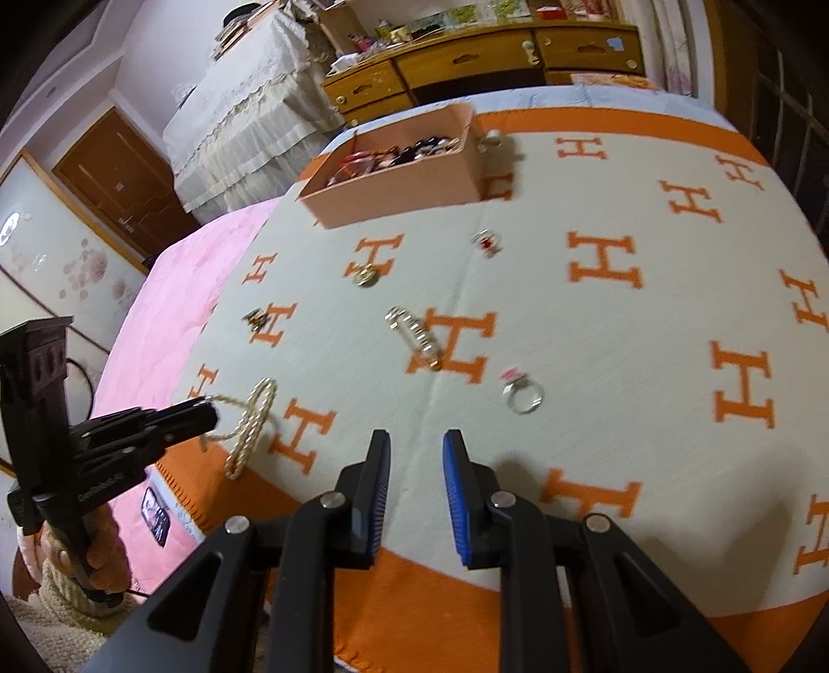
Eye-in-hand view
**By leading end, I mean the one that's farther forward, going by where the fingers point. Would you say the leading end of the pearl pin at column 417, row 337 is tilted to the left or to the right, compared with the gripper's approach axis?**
to the left

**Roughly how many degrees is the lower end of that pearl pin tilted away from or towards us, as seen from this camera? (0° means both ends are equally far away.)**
39 deg towards us

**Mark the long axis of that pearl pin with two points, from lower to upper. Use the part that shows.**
column 443, row 366 and column 391, row 307

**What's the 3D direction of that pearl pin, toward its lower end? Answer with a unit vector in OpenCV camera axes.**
[0.51, 0.59, -0.63]

